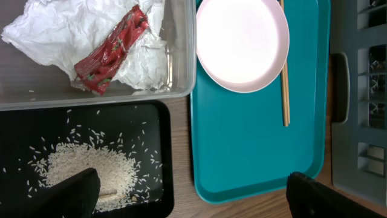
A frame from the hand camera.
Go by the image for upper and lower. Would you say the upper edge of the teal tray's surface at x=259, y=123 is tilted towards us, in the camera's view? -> Yes.
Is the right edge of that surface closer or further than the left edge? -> Further.
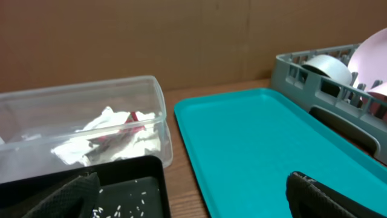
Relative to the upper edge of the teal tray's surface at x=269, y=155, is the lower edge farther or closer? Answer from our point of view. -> Closer.
